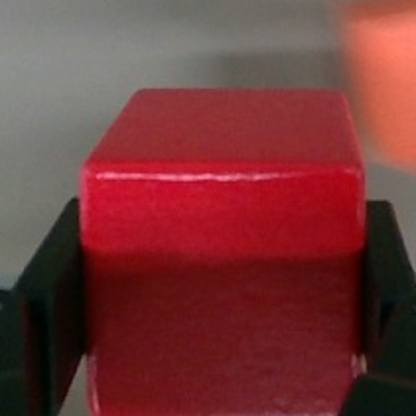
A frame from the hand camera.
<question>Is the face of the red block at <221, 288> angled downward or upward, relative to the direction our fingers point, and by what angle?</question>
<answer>2 degrees downward.</answer>
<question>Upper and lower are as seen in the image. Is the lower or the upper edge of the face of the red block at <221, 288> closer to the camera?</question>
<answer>The upper edge.</answer>
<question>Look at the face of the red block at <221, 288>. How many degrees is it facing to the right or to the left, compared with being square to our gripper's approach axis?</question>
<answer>0 degrees.</answer>
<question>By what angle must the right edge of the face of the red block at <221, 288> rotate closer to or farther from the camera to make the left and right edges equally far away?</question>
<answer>Turn it 5 degrees farther from the camera.</answer>
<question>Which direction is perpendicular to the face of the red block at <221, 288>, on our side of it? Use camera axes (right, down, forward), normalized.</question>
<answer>(-0.09, 0.43, -0.90)</answer>
